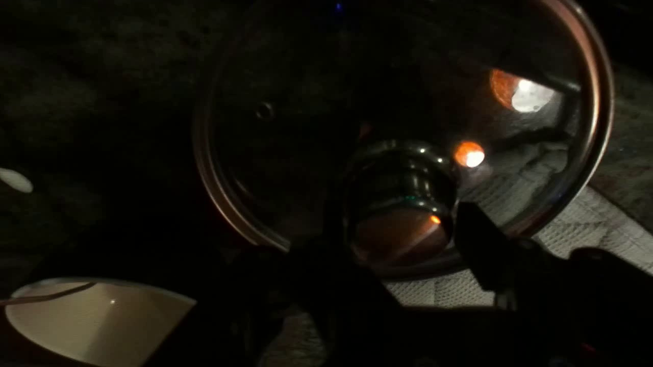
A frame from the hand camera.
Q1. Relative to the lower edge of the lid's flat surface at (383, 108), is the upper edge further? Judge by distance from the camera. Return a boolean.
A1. false

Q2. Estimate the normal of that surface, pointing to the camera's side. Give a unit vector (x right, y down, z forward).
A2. (-0.07, 0.61, -0.79)

